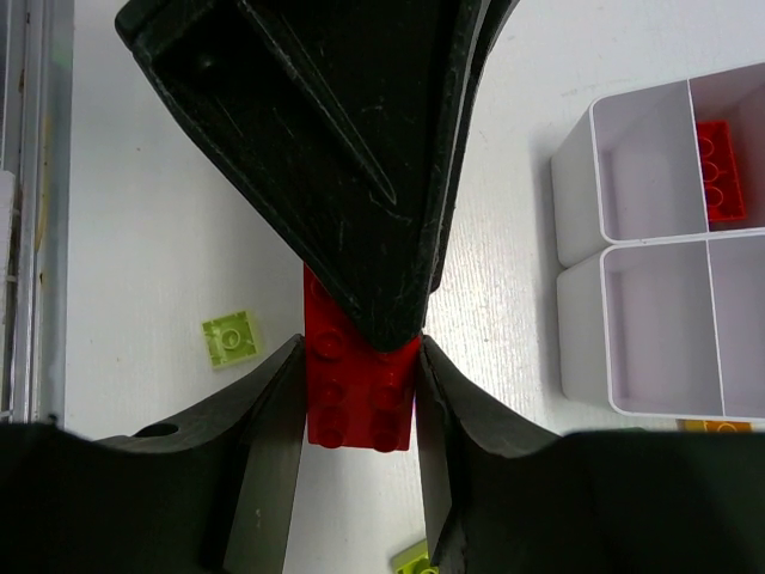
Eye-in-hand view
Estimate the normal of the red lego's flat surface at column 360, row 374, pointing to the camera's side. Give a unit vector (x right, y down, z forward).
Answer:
x=-0.08, y=0.29, z=-0.95
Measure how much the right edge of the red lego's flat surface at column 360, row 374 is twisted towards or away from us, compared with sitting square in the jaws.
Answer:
4° towards
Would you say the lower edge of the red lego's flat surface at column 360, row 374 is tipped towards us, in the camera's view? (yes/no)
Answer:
no
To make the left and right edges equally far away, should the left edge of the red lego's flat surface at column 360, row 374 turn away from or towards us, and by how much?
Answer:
turn it 8° towards us
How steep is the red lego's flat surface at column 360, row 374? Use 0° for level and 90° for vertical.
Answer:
28°
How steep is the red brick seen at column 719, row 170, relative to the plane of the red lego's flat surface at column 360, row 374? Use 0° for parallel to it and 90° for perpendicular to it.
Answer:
28°
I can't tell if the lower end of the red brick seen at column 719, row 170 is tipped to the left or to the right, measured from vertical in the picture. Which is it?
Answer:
right
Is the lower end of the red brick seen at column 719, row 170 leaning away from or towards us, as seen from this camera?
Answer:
towards
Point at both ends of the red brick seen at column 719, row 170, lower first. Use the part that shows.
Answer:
column 727, row 222 and column 711, row 118
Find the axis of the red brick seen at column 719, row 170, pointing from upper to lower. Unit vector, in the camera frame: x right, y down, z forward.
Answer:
x=0.01, y=0.98, z=-0.20
